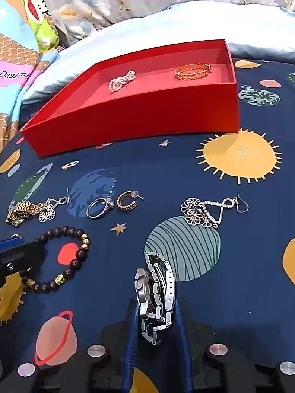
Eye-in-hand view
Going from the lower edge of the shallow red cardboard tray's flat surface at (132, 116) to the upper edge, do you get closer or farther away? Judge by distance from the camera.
closer

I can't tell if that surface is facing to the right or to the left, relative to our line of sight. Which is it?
to the left

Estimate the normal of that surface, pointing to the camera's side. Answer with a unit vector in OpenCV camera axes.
(-0.20, 0.79, -0.58)

